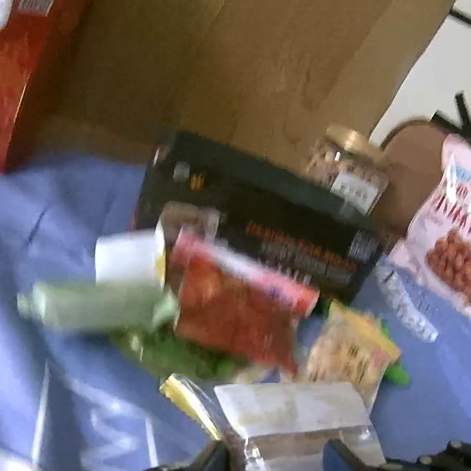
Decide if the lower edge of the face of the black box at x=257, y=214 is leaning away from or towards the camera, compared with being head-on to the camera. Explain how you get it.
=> Normal (right, down, forward): x=0.18, y=0.42, z=-0.89
Result: Away
